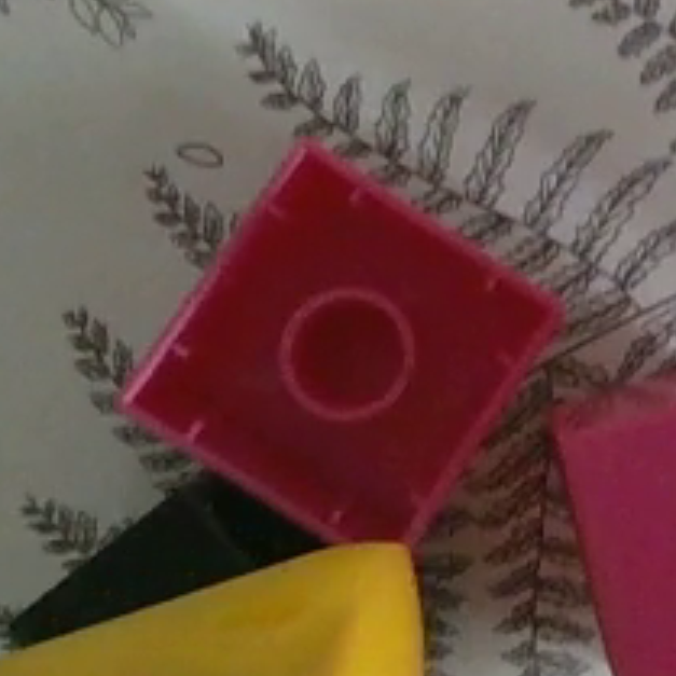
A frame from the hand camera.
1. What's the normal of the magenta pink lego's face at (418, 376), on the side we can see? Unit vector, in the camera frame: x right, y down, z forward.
(-0.15, 0.08, -0.99)
